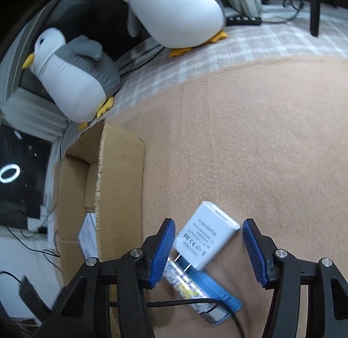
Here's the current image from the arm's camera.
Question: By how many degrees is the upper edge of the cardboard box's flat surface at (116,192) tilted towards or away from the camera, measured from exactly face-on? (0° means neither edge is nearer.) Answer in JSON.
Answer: {"direction": "away", "degrees": 5}

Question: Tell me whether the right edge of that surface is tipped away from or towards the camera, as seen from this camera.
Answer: Away.

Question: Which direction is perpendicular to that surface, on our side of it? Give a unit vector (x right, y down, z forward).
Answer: (0.88, -0.13, -0.45)

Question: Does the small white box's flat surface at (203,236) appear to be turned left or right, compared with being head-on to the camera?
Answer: Left.

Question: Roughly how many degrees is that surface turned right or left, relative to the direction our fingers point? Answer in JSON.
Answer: {"direction": "left", "degrees": 26}

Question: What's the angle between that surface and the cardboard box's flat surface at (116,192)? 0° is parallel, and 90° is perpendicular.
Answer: 82°.

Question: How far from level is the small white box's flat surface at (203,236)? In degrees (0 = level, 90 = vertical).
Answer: 1°.

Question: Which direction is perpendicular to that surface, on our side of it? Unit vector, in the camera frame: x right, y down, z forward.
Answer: (-0.58, -0.23, -0.78)

